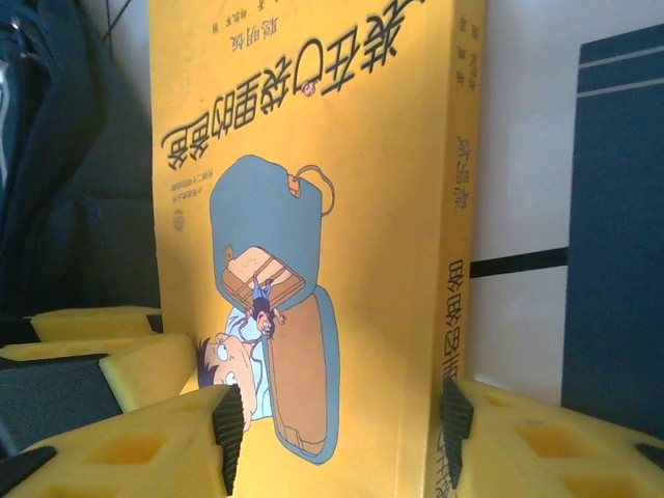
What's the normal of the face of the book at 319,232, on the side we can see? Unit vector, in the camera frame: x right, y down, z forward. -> (-0.67, 0.02, -0.74)
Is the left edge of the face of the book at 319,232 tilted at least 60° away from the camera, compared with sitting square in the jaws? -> no
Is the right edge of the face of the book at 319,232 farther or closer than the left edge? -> closer
